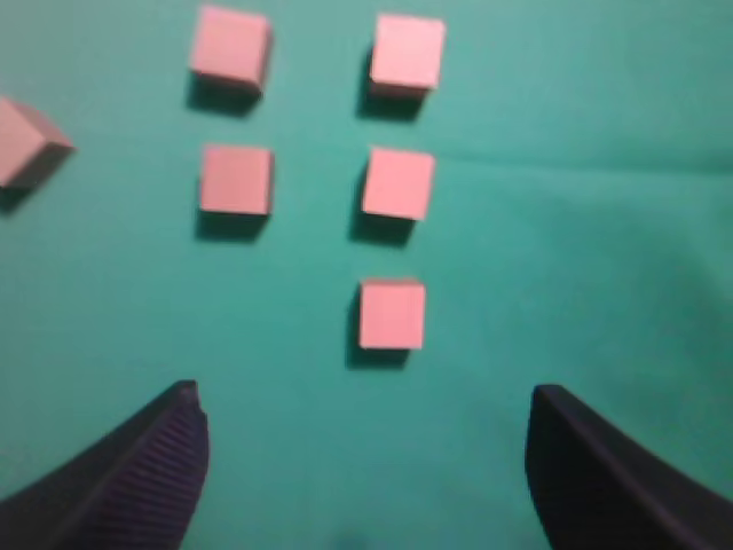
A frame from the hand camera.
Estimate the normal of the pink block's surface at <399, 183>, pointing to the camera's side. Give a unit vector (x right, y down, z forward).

(0.00, 0.13, -0.99)

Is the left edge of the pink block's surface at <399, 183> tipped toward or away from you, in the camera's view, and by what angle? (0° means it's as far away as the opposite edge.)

toward me by 3°

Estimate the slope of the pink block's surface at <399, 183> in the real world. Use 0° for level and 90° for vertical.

6°

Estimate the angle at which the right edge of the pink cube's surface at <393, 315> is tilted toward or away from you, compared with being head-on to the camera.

away from me by 6°

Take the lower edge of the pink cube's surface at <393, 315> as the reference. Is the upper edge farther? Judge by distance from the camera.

no

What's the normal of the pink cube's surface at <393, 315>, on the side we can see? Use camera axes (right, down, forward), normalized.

(0.06, 0.13, -0.99)

